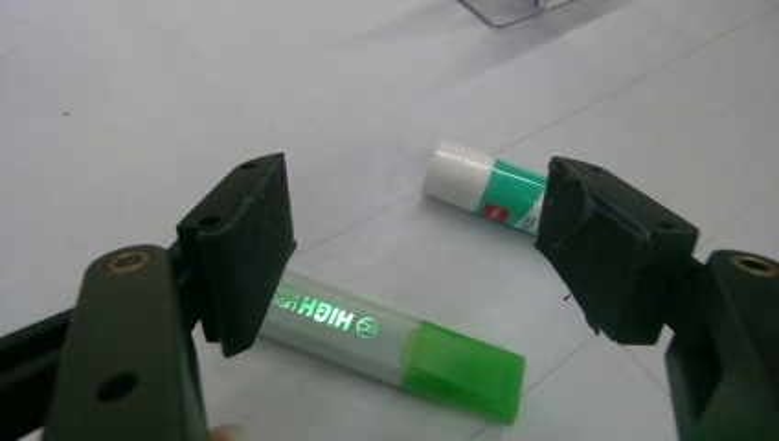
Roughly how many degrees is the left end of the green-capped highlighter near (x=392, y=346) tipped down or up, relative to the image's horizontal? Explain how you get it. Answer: Ends: left (x=273, y=299); right (x=521, y=396)
Result: 21 degrees up
